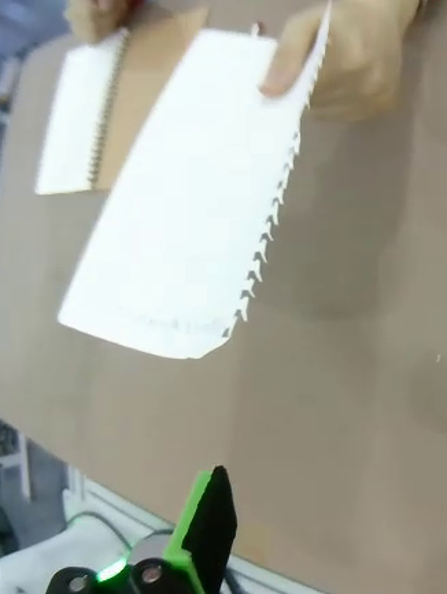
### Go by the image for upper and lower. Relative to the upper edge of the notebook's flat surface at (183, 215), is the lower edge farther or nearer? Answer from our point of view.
Nearer

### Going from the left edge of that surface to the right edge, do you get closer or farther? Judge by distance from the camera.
Closer

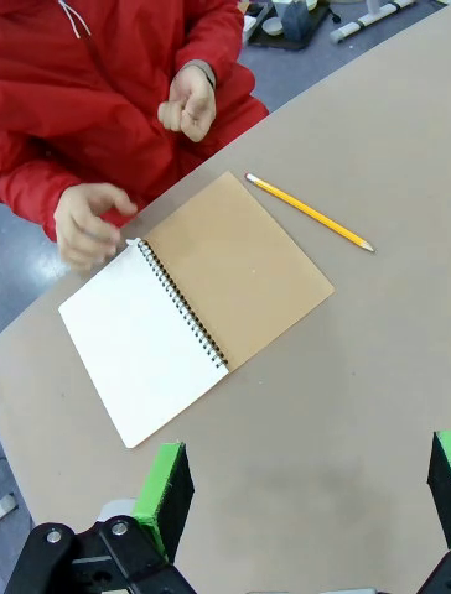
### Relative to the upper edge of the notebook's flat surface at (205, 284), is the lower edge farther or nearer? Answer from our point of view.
Nearer

